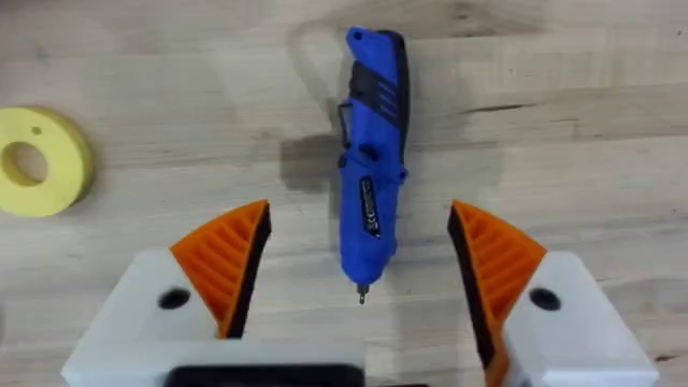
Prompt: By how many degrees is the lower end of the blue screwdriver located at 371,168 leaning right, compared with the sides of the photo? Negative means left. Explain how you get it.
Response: Ends: lower 364,303; upper 379,28
Result: -3

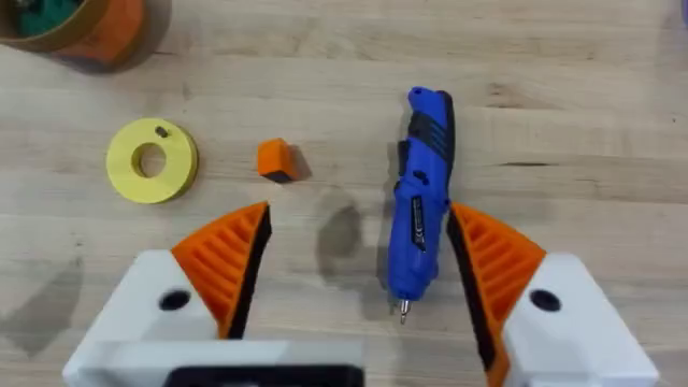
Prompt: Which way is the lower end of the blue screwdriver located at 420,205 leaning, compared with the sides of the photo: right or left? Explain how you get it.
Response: Ends: lower 402,323; upper 438,88
Result: Left

